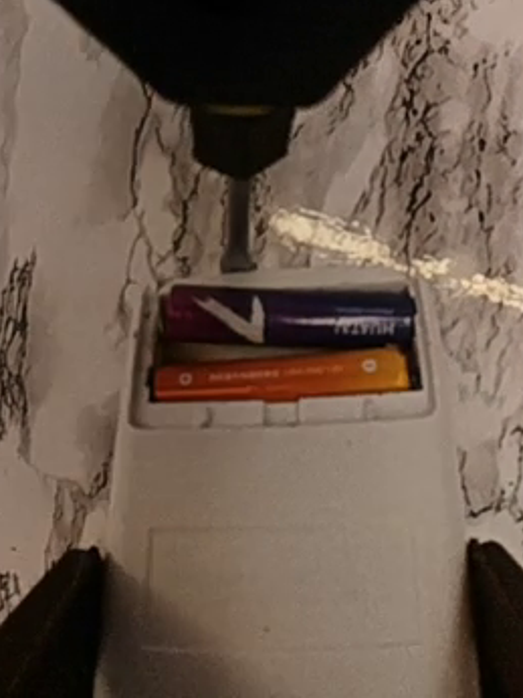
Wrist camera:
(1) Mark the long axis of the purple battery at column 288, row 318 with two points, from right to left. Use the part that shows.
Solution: column 414, row 320 and column 162, row 313
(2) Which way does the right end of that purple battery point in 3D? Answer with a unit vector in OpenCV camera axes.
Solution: [1.00, 0.03, -0.05]
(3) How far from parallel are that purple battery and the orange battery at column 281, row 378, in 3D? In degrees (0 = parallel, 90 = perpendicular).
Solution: 6°
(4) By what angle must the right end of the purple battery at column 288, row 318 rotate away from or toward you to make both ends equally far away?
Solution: turn it 1° away from me
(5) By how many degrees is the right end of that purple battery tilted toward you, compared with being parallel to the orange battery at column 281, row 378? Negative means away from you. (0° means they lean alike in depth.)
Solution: -3
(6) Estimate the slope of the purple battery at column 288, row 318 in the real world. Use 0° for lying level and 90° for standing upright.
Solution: 22°
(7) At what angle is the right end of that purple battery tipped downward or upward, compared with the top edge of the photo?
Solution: 2° down
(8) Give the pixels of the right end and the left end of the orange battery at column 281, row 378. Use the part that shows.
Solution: column 409, row 369 and column 153, row 384
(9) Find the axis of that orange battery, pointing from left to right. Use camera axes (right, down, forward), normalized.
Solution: [0.99, -0.06, -0.11]
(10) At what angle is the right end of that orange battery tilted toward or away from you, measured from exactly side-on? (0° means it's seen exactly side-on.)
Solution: 5° toward
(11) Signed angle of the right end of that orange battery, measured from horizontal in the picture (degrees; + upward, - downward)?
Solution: 3
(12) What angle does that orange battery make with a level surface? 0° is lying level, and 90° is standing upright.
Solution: 19°
